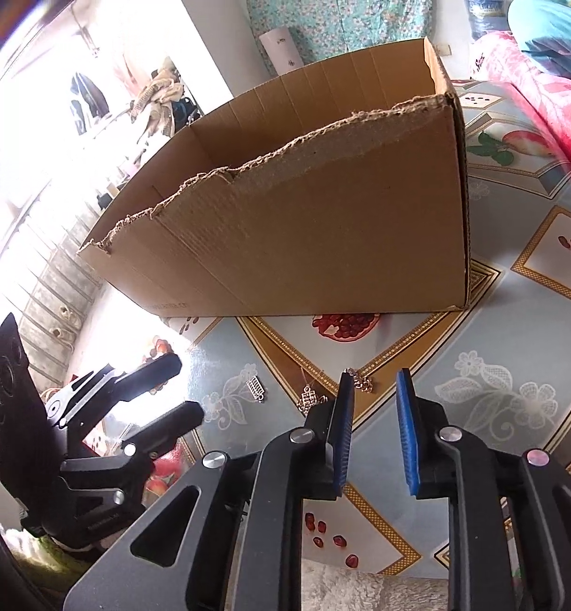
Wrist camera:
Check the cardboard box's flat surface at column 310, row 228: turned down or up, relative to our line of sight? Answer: down
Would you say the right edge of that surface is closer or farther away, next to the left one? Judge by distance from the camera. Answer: closer
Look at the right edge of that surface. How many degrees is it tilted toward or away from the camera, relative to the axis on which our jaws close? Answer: toward by 7°
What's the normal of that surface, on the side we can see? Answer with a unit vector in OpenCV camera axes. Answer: x=-0.25, y=0.86, z=-0.43
